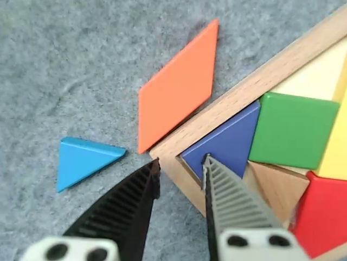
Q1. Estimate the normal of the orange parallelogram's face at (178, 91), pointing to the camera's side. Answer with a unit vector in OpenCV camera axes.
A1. x=-0.05, y=0.32, z=-0.95

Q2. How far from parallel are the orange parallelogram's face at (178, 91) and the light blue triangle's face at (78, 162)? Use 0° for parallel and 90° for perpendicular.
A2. 0°

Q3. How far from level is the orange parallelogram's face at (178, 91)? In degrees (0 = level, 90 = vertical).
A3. 0°

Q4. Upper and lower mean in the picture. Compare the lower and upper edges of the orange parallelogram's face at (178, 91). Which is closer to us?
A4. upper

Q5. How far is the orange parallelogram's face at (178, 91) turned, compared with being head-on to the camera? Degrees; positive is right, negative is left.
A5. -2

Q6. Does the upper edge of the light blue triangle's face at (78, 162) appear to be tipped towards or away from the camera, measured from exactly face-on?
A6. towards

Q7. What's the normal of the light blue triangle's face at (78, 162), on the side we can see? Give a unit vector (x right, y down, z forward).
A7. x=-0.05, y=0.32, z=-0.94

